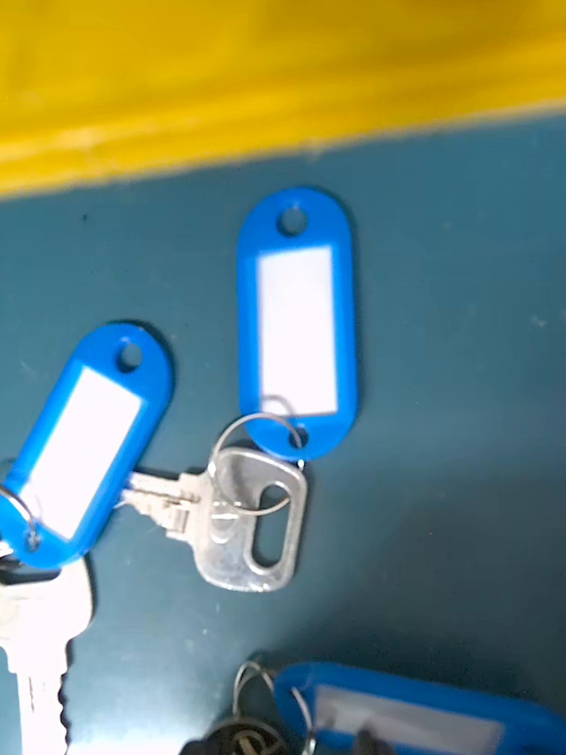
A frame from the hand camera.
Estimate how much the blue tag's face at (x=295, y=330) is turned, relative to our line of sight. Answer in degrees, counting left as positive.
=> 8
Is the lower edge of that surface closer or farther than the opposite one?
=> closer
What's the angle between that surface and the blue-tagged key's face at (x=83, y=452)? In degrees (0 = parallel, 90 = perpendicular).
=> 4 deg
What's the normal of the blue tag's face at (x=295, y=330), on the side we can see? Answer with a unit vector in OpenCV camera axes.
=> [-0.16, -0.21, -0.97]
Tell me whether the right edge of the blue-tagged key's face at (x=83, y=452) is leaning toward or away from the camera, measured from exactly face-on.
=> toward
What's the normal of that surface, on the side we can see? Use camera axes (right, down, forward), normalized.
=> [-0.09, -0.17, -0.98]
